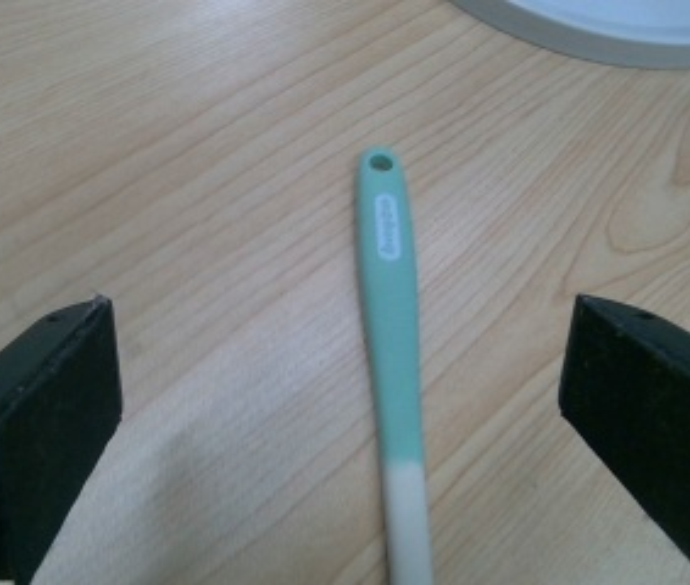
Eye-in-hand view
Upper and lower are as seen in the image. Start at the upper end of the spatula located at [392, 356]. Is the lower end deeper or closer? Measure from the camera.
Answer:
closer
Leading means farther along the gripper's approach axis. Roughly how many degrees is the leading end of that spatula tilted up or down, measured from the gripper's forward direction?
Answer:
49 degrees up
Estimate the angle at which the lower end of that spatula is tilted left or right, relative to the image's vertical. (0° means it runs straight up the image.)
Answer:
4 degrees right
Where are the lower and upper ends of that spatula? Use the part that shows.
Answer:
[409, 584] and [376, 148]
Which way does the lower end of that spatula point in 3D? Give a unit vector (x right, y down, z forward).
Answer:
x=0.04, y=0.91, z=-0.40
